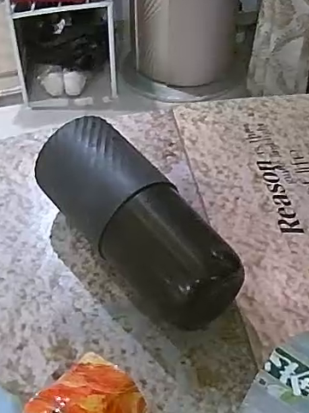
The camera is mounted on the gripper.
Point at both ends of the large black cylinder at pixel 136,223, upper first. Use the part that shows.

53,133 and 220,313

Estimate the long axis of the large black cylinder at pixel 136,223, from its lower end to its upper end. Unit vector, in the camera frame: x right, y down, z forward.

(-0.63, -0.65, 0.43)

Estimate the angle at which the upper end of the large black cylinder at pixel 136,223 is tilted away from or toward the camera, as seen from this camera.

27 deg away from the camera.

